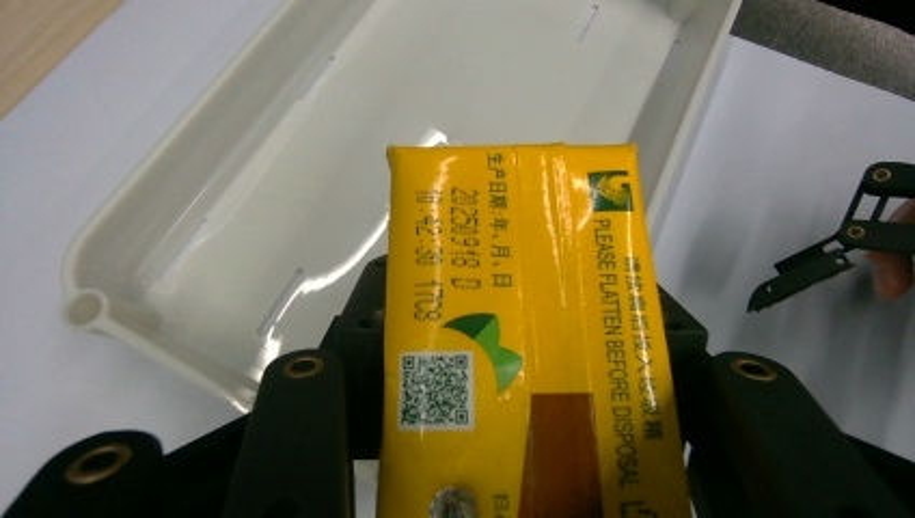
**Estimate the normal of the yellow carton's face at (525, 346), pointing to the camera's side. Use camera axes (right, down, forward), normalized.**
(0.03, -0.24, -0.97)

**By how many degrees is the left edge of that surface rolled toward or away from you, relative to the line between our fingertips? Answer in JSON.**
{"direction": "toward", "degrees": 2}

